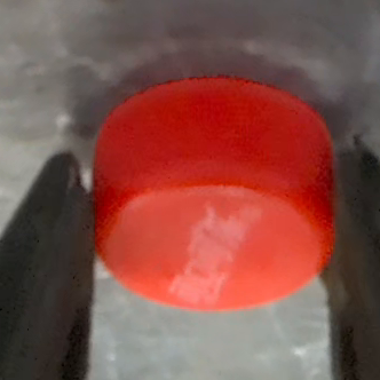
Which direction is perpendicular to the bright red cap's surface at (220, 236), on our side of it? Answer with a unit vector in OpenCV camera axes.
x=-0.02, y=0.80, z=-0.60

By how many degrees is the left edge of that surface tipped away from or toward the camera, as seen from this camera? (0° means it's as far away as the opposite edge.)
0°.

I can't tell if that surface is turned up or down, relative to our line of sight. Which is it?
Down.

